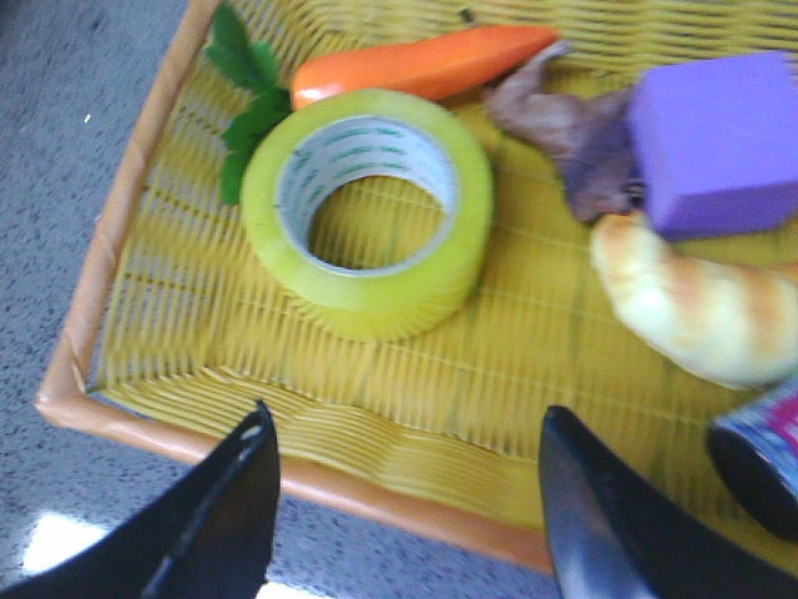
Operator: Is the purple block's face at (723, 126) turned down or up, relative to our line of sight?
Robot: up
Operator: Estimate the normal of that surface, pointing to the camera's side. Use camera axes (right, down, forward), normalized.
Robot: (-0.17, -0.29, -0.94)
